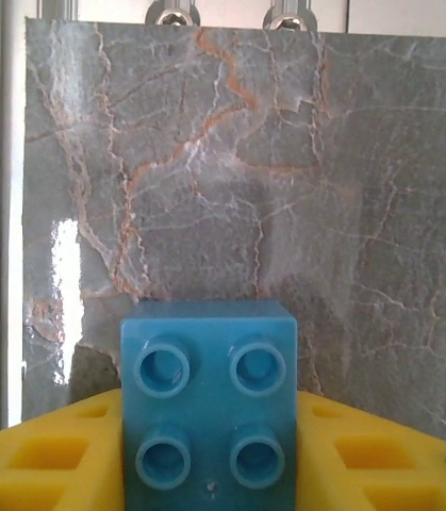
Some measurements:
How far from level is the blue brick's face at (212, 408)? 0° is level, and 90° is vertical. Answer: 2°.
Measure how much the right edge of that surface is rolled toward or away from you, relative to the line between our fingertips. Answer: Away by 2°.
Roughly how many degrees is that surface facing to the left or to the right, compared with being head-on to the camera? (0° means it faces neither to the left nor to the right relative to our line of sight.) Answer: Right by 2°.
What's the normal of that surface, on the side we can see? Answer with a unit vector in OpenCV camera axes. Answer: (0.06, 0.01, -1.00)
